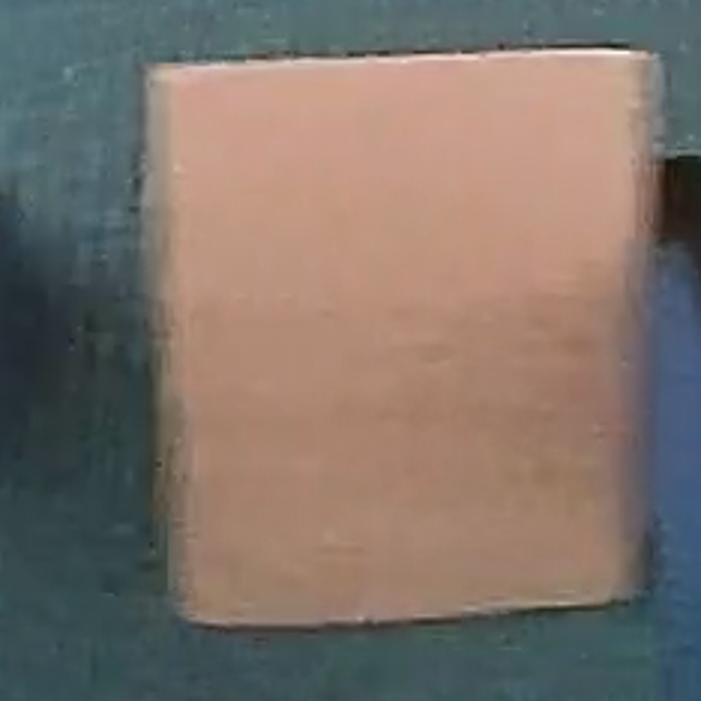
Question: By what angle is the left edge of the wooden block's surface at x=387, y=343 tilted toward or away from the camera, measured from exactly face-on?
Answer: 2 deg toward

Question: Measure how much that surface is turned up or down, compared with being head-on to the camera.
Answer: 23 deg down

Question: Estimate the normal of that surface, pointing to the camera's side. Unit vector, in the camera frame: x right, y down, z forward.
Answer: (0.01, 0.40, -0.92)

